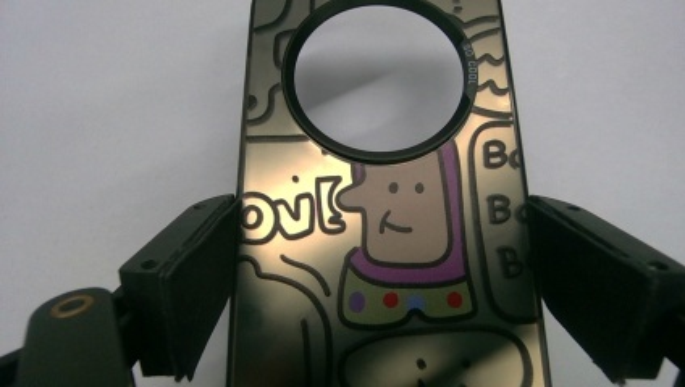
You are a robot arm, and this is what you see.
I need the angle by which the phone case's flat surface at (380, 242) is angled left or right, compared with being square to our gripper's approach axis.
Left by 2 deg

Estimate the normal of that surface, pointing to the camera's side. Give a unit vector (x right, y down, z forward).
(-0.03, -0.24, -0.97)

